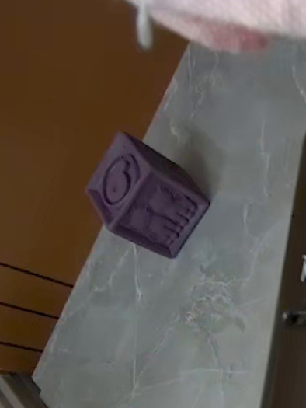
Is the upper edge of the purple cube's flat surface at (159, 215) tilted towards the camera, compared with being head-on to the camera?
yes
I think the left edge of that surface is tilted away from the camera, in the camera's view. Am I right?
no
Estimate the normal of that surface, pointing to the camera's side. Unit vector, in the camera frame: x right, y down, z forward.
(0.32, 0.48, -0.82)
